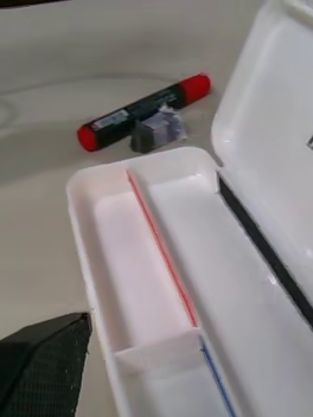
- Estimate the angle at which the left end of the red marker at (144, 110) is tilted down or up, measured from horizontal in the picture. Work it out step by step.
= Ends: left (80, 142); right (209, 78)
Result: 26 degrees down
